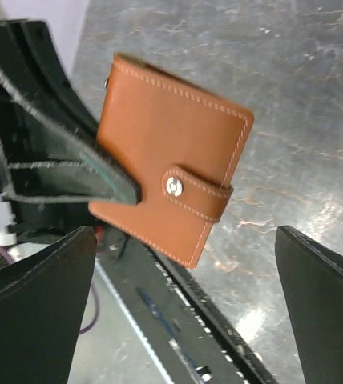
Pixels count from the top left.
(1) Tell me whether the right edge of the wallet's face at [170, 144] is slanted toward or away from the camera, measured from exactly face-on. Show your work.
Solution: Normal (right, down, forward): [-0.43, 0.42, -0.80]
Result: toward the camera
